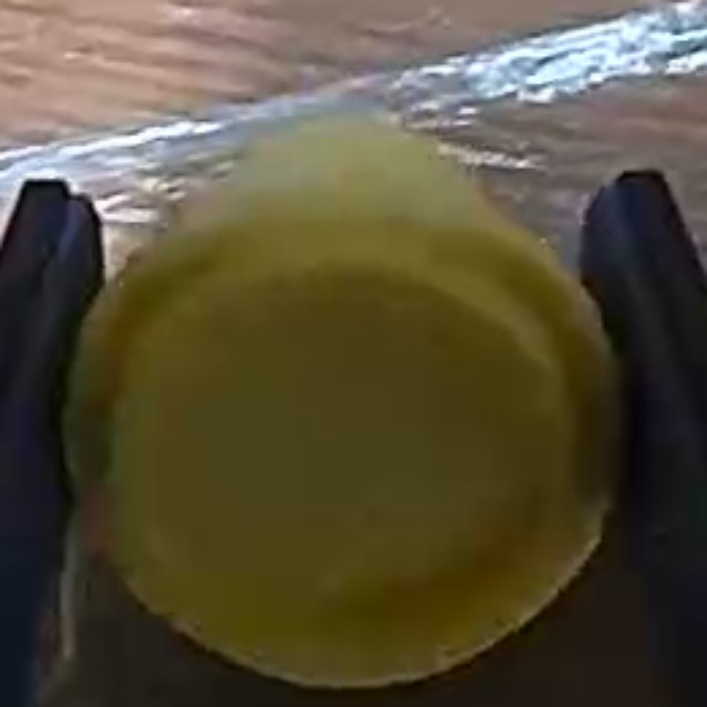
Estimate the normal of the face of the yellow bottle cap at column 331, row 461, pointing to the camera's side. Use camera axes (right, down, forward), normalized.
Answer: (-0.04, 0.35, -0.94)
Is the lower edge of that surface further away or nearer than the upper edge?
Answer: further away
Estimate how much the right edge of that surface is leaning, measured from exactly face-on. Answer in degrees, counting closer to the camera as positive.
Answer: 3
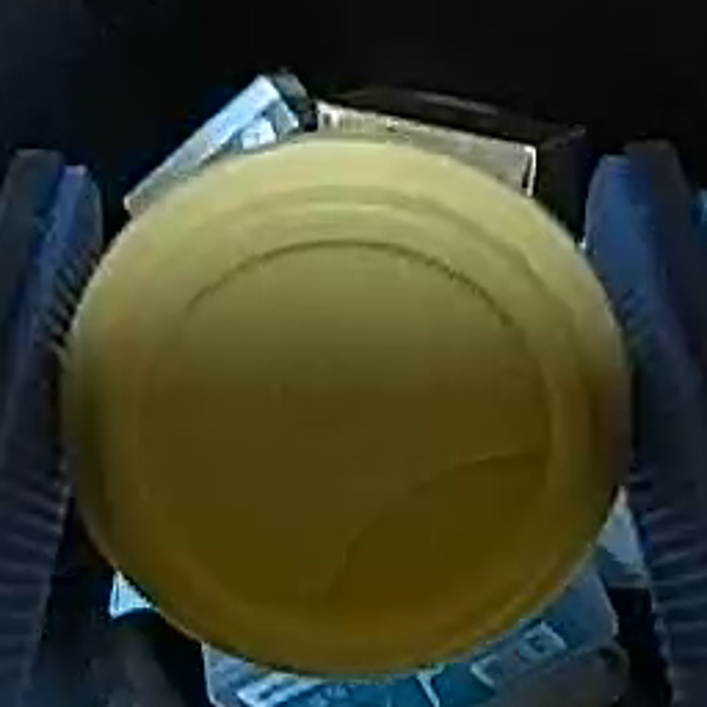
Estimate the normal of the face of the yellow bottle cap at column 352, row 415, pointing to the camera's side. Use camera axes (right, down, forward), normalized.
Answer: (-0.06, 0.14, -0.99)
